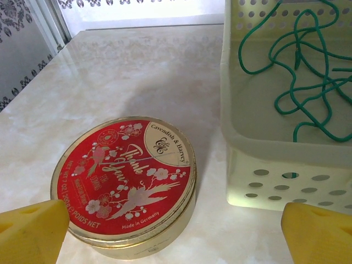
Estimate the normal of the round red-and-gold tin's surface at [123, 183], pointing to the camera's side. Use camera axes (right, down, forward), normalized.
[-0.07, -0.68, -0.73]
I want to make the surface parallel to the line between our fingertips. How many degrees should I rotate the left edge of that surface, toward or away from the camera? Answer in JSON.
{"turn": "toward", "degrees": 5}
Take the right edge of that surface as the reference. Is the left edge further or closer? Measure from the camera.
Further.
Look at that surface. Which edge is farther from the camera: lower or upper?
The upper edge.
